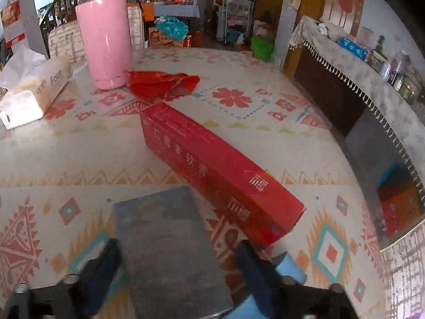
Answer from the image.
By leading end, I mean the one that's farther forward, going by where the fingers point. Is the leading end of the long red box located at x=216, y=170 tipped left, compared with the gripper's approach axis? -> Yes
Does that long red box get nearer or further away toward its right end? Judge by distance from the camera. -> Nearer
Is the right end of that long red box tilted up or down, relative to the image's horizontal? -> Down
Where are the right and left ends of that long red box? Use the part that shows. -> x=287, y=234 and x=140, y=111
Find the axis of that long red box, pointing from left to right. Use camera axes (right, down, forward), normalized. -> (0.73, 0.58, -0.36)
